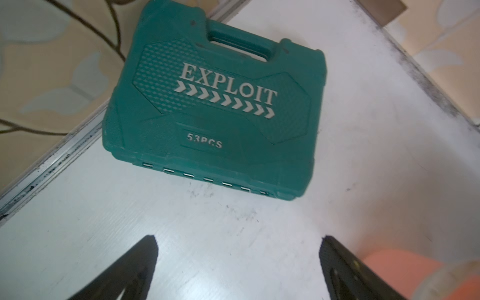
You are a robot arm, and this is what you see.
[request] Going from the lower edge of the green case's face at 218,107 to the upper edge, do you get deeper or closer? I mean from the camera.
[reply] deeper
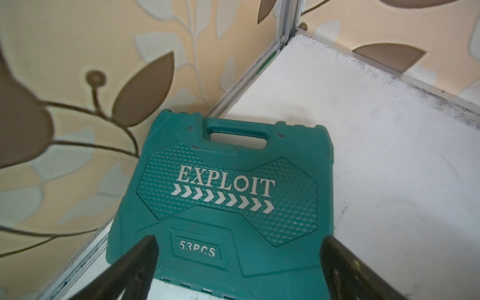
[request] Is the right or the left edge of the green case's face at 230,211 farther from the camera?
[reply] the left edge
